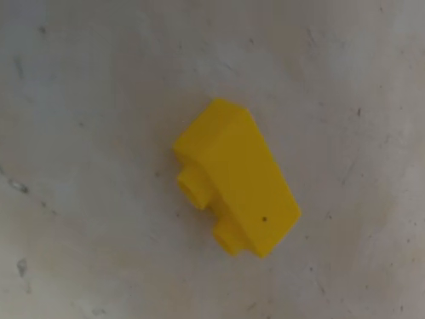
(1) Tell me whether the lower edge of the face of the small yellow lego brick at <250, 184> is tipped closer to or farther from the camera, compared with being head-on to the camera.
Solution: Farther.
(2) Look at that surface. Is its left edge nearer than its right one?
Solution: Yes.
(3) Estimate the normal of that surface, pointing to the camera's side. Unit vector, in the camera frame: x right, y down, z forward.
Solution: [0.47, 0.14, -0.87]
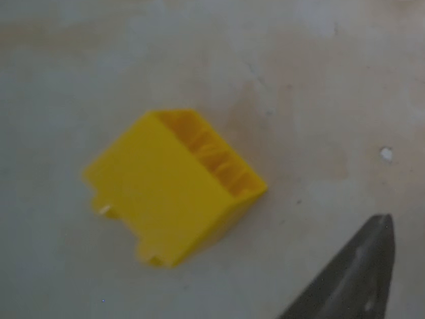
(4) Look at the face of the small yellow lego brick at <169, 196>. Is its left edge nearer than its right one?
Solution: No.
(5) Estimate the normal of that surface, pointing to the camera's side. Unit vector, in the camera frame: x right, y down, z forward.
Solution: [-0.49, 0.07, -0.87]
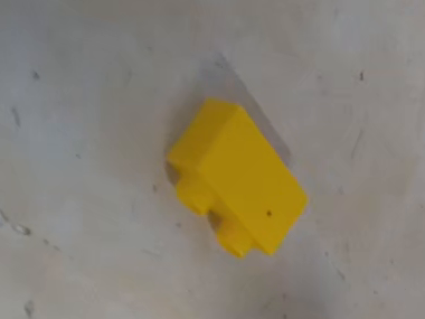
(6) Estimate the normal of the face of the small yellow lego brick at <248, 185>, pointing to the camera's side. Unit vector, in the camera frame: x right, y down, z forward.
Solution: [0.50, 0.10, -0.86]
